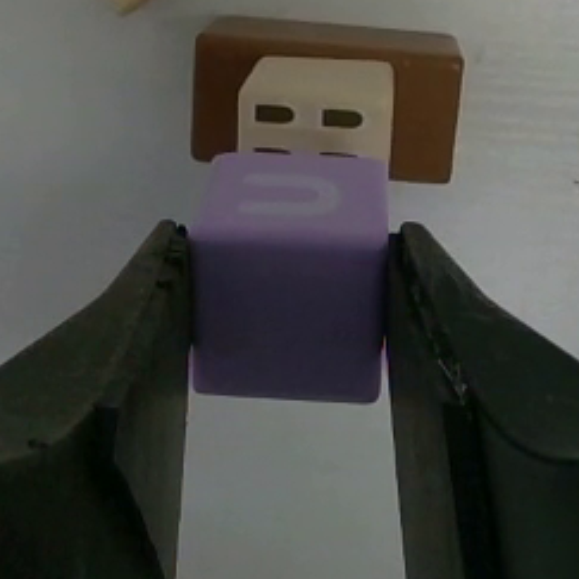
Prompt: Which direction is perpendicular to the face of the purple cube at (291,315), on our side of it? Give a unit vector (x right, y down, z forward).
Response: [-0.07, 0.52, -0.85]

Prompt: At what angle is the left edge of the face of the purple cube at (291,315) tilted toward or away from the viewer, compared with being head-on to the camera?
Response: Away by 5°.

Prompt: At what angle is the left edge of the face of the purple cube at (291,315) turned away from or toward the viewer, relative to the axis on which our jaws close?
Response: Away by 4°.

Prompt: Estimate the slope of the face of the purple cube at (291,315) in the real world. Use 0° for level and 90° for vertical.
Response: 7°.

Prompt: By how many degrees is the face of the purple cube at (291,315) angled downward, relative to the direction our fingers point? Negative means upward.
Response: -28

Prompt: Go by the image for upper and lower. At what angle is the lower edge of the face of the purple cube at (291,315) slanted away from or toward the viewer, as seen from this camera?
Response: Away by 33°.

